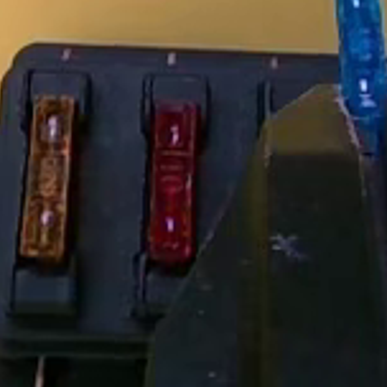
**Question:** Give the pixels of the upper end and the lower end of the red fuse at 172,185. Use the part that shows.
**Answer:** 175,103 and 169,268

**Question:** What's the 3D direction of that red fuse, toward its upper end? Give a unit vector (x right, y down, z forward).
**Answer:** (0.03, -0.98, 0.20)

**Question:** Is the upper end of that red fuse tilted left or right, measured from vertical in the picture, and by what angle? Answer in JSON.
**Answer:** {"direction": "right", "degrees": 2}

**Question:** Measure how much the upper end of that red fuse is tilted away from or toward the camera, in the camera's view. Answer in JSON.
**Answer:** {"direction": "away", "degrees": 12}

